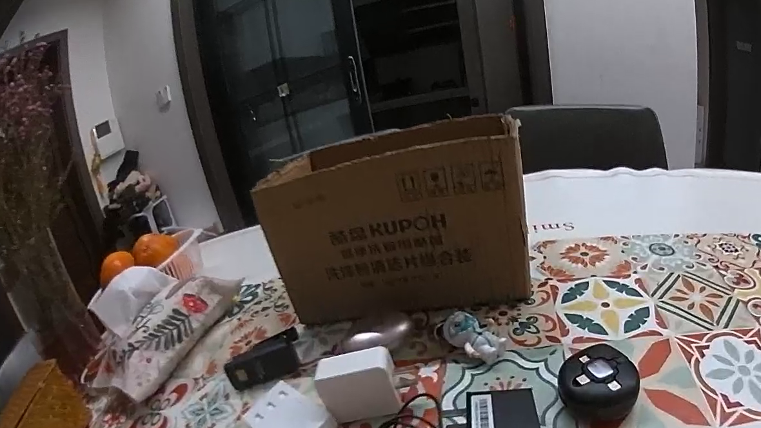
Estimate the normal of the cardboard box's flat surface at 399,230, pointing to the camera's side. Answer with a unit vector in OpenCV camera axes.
[-0.22, 0.38, -0.90]

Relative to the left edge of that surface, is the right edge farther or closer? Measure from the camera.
Closer.

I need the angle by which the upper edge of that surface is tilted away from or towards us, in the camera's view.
Towards us by 25 degrees.

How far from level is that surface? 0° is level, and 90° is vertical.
89 degrees.

